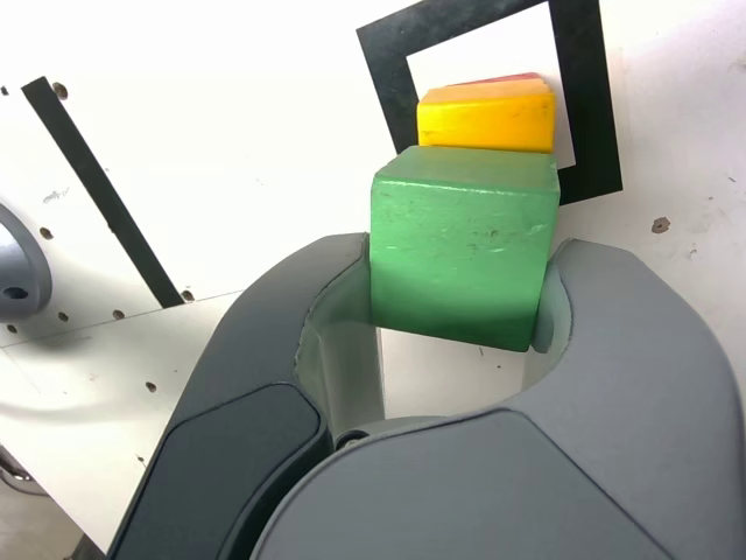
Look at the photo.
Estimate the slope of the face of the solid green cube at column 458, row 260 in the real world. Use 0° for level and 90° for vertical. 8°.
